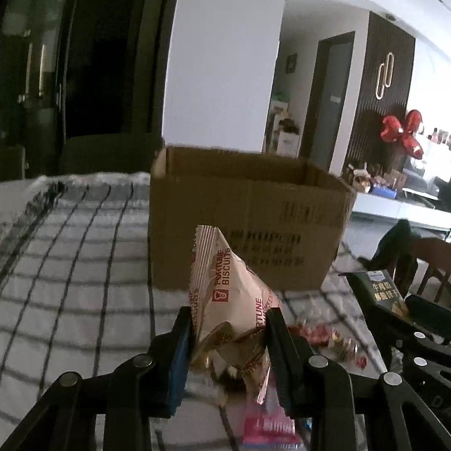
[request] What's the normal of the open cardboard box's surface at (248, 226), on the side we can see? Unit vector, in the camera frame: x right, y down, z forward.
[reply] (0.09, 0.52, -0.85)
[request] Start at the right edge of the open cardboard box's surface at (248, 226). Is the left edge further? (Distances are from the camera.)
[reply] no
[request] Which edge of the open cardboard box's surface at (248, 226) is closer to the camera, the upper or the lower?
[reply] the upper edge
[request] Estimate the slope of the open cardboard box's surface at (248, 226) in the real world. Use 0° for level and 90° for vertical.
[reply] 89°
